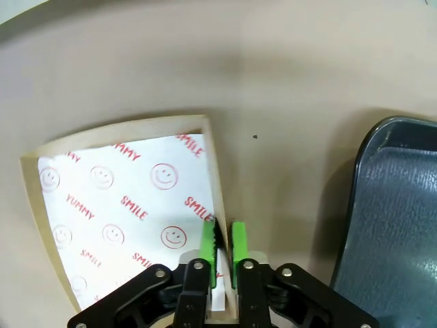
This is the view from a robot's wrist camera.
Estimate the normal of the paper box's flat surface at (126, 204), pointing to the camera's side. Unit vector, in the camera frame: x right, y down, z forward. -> x=-0.06, y=0.18, z=-0.98
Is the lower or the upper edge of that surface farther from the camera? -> The lower edge
